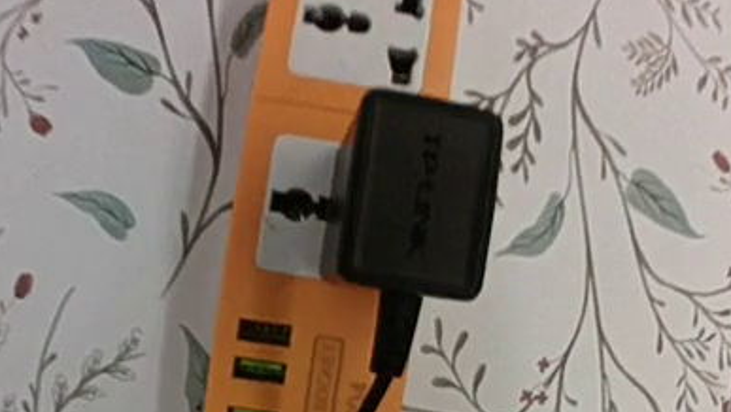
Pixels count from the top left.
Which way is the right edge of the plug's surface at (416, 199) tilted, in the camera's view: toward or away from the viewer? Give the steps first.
Normal (right, down, forward): (0.09, -0.13, -0.99)
Result: away from the viewer
